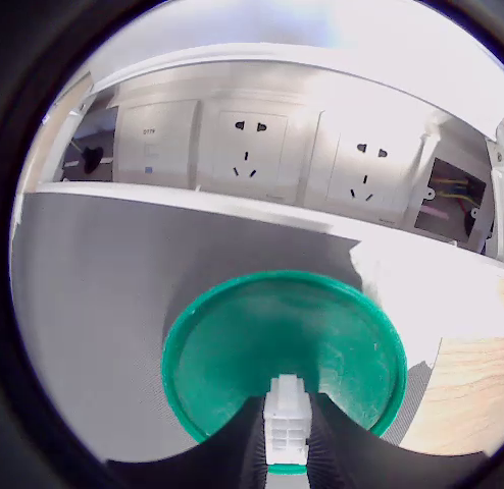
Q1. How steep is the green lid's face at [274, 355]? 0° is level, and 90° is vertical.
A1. 1 degree

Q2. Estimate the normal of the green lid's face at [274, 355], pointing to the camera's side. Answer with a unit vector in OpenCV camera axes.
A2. (-0.10, -0.11, -0.99)

